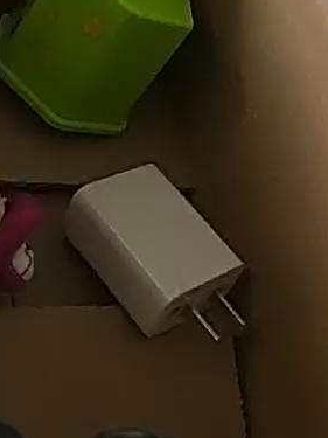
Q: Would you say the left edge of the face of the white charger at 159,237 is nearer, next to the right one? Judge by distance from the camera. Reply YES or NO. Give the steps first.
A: Normal (right, down, forward): (0.31, -0.62, -0.72)
Result: YES
